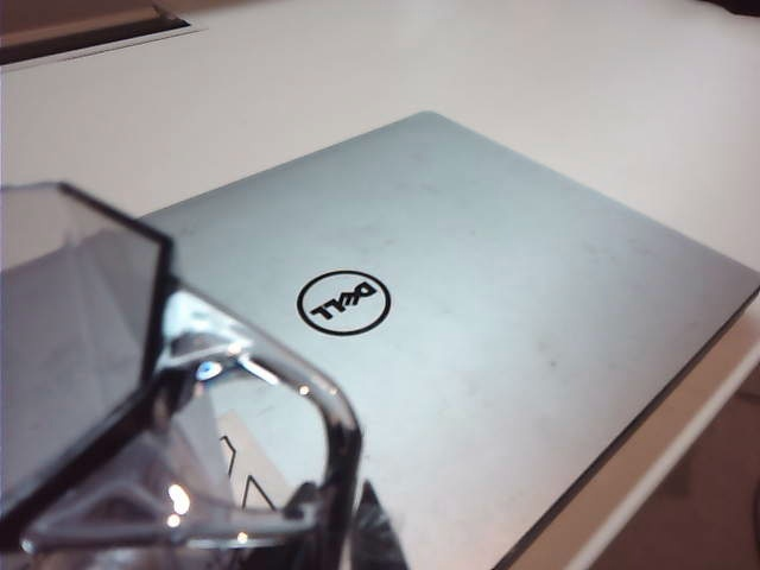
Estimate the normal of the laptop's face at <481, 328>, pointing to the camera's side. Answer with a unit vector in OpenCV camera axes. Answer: x=0.01, y=-0.74, z=-0.67
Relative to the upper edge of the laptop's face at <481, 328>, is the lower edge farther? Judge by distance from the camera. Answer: No.
